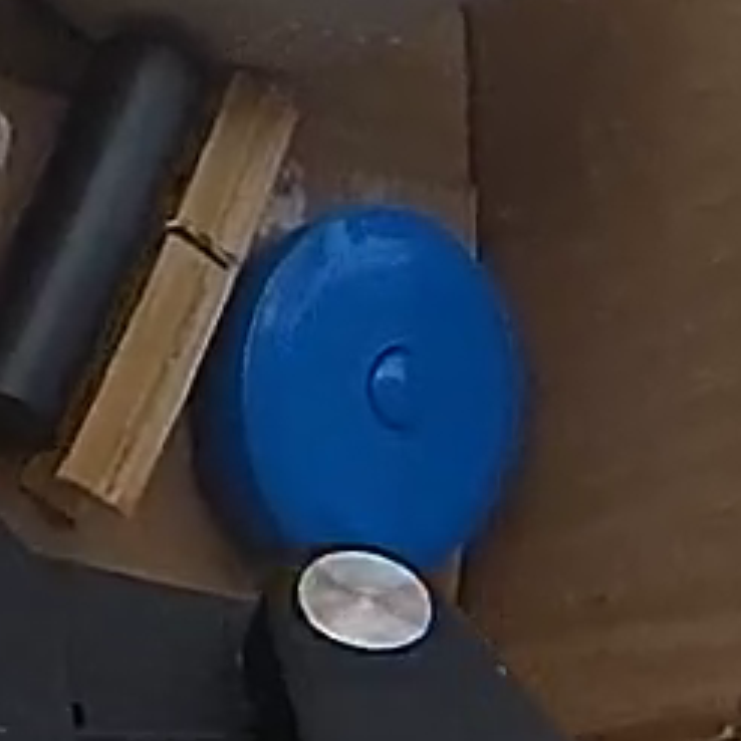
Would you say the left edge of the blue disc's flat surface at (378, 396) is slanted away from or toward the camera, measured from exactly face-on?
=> toward
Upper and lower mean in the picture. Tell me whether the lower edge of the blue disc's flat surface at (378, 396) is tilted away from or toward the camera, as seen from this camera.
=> toward
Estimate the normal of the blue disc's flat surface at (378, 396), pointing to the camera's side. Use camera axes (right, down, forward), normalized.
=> (0.63, -0.16, -0.76)
